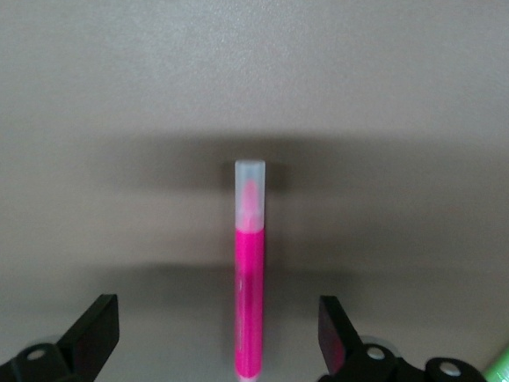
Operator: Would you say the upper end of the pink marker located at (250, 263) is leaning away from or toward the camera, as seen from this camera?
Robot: Toward
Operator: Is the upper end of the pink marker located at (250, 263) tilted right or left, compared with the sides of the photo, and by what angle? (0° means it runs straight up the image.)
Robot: 0 degrees
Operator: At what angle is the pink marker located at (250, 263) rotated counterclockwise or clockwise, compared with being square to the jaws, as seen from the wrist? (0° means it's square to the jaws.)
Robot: Clockwise by 1 degree
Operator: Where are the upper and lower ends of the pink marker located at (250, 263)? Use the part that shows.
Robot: (250, 160) and (249, 381)
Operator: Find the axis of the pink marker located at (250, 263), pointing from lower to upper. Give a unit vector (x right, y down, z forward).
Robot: [0.01, -0.97, -0.26]
